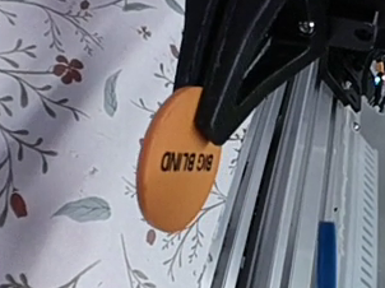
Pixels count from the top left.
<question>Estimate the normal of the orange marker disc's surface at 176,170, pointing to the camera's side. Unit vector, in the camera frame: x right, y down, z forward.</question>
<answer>[0.82, 0.18, -0.55]</answer>
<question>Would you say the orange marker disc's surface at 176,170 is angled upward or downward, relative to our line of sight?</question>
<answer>downward</answer>
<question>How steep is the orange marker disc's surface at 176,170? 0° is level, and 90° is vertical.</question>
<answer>35 degrees</answer>
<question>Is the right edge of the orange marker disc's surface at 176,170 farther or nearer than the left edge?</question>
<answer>farther</answer>
